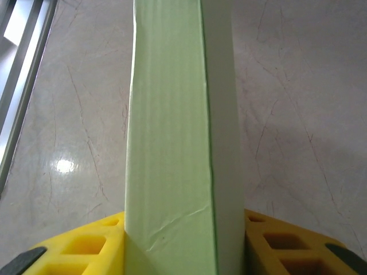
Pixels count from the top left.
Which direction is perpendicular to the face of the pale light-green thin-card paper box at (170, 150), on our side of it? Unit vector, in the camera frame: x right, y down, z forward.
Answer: [-0.12, -0.22, -0.97]
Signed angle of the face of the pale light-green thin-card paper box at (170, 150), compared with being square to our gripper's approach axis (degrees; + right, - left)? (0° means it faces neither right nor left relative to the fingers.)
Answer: -8
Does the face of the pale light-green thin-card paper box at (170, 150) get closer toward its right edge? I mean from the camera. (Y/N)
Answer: Y
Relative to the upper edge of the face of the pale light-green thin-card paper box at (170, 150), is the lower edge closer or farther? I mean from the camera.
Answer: Closer.
